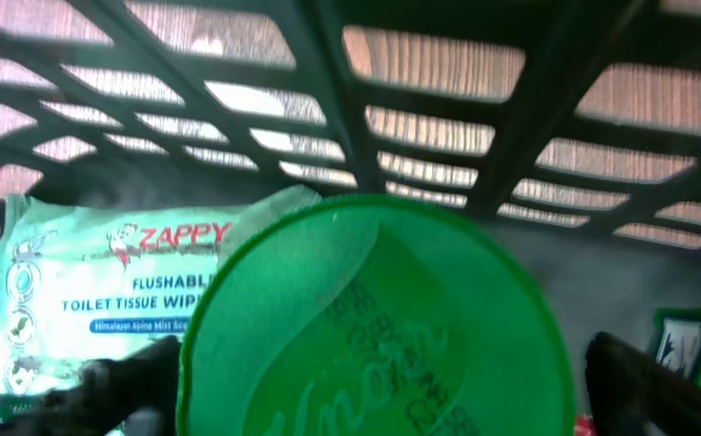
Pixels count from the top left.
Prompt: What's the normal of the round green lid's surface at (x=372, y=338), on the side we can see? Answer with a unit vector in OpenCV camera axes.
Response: [-0.21, -0.13, -0.97]

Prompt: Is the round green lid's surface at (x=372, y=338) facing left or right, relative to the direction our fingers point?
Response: left

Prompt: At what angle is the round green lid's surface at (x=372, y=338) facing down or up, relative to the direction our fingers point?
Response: 33° up

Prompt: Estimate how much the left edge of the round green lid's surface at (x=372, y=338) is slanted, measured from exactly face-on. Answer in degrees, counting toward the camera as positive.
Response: -9

